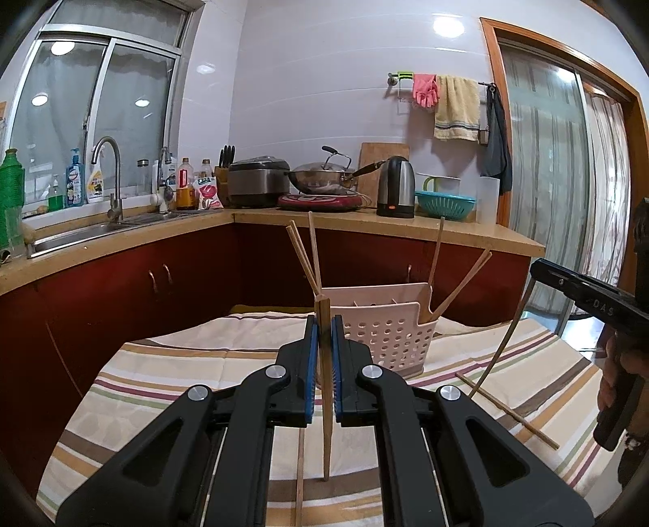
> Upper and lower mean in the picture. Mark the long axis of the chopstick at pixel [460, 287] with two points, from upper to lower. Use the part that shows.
[490, 249] and [428, 322]
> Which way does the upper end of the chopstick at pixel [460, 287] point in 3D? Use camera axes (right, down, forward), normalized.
[0.55, -0.76, -0.34]
